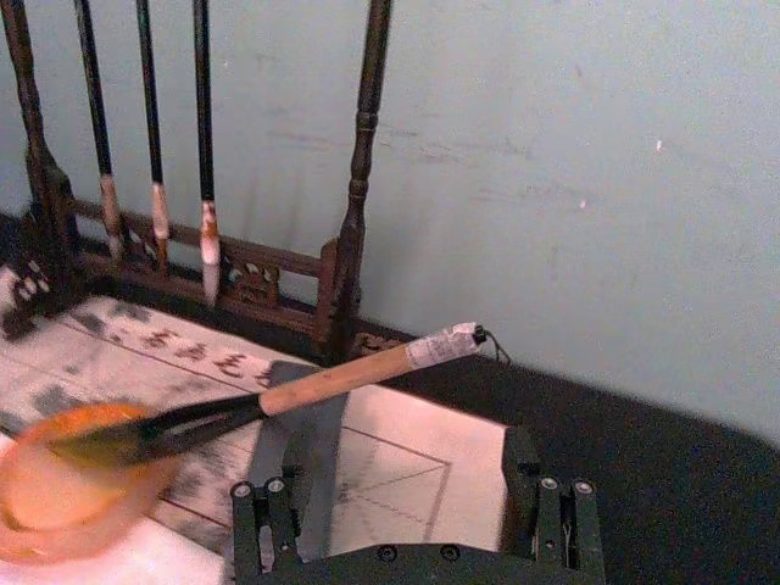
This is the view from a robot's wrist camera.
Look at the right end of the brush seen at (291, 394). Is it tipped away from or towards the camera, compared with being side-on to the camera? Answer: Towards the camera.
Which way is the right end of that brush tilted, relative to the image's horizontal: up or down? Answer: Up.
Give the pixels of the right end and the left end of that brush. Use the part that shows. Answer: (485, 331) and (54, 470)
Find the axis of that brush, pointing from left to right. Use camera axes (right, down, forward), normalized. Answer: [0.92, -0.33, -0.22]
